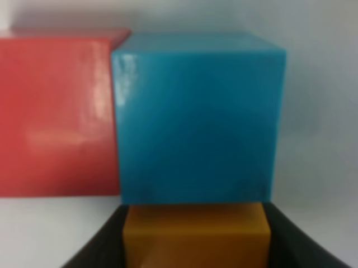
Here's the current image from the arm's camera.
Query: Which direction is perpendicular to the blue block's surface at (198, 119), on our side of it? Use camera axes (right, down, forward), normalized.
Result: x=0.00, y=0.31, z=-0.95
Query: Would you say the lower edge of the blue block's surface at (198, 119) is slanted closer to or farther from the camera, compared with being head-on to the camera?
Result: Farther from the camera.
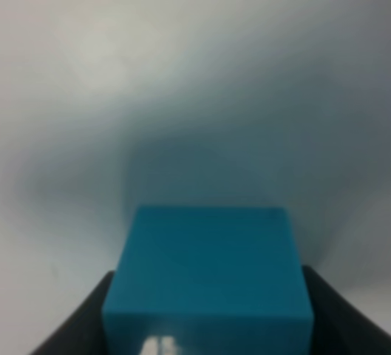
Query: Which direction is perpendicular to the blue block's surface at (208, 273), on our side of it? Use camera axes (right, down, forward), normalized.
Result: x=-0.01, y=-0.85, z=-0.53
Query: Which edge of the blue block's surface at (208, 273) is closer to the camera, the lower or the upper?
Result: The lower edge.
